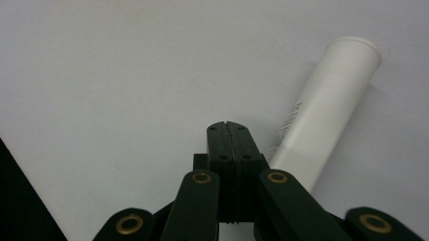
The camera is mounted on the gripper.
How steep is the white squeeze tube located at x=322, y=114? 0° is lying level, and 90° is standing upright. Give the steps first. Ends: lower x=291, y=182; upper x=357, y=37
Axis, upper to lower (right, down, forward): [-0.49, 0.84, -0.25]
Up: [-0.18, -0.37, -0.91]
Result: 0 degrees
